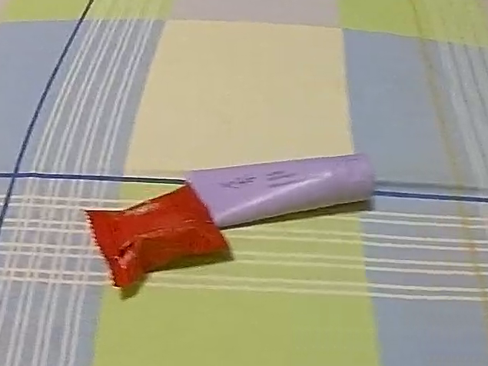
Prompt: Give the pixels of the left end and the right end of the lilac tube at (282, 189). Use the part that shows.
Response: (191, 204) and (373, 176)

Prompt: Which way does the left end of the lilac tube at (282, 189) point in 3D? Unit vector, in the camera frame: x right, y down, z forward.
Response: [-0.99, 0.16, 0.01]

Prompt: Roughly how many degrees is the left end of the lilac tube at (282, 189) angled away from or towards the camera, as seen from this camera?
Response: Towards by 3 deg.

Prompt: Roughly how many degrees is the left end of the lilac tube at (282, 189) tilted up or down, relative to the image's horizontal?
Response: Down by 9 deg.

